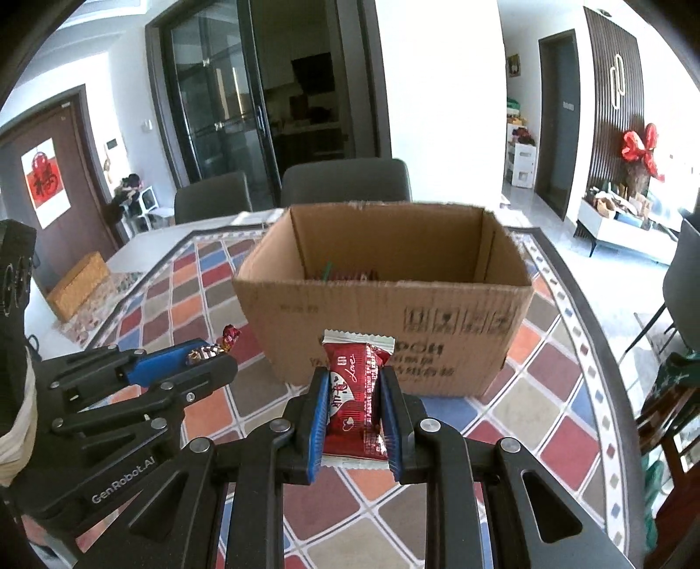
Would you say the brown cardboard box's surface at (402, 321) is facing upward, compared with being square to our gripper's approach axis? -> No
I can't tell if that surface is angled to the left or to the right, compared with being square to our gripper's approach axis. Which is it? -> To the left
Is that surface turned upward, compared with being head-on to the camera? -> No
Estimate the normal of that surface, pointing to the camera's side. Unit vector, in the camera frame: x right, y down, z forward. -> [-0.19, 0.63, -0.75]
